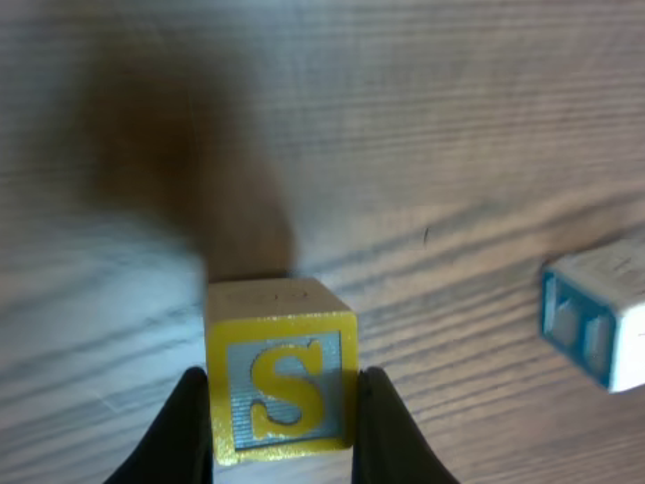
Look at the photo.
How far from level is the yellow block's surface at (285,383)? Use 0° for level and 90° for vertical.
16°.
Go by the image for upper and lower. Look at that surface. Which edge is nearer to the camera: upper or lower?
Upper.
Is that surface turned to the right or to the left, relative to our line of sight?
Right.
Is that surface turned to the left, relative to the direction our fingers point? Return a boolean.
False
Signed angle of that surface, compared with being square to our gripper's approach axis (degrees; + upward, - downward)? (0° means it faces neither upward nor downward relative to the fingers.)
19
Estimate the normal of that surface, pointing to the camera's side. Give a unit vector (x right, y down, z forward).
(0.23, 0.14, -0.96)
